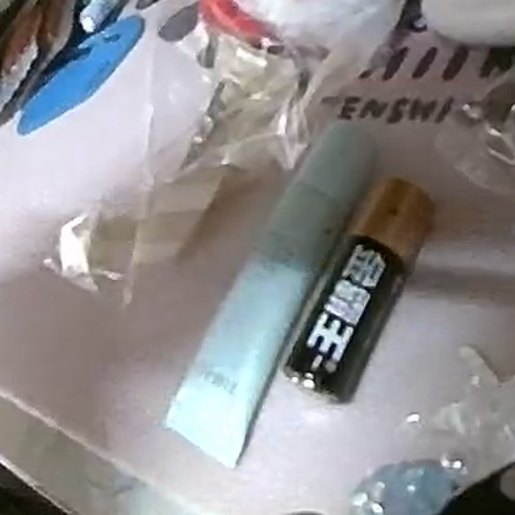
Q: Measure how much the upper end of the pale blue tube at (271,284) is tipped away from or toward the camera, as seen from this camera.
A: Away from the camera by 8°.
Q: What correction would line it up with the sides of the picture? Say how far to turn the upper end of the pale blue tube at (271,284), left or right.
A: Turn it left by 27°.
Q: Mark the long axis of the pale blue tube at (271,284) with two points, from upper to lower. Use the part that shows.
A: (360,128) and (196,446)
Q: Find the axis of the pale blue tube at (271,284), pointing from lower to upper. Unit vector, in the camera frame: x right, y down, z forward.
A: [0.51, -0.85, 0.15]
